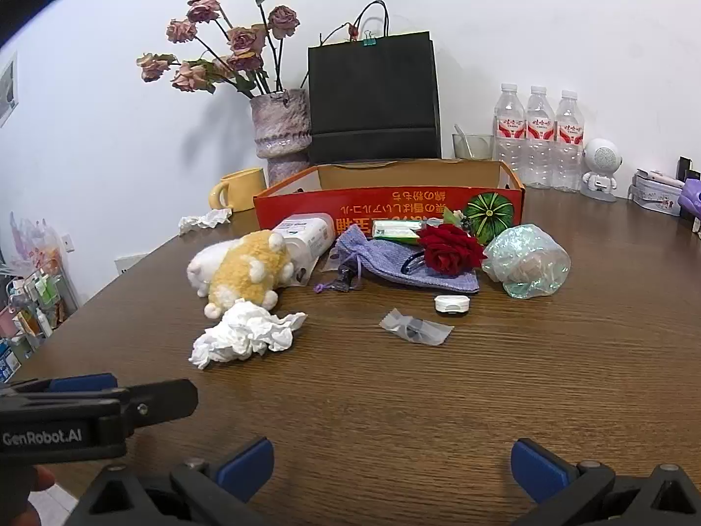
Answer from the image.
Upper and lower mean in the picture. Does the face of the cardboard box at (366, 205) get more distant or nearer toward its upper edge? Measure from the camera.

nearer

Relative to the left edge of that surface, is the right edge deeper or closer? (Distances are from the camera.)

closer

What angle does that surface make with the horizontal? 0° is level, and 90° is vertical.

88°

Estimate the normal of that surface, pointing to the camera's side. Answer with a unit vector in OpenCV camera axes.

x=-0.26, y=0.44, z=-0.86

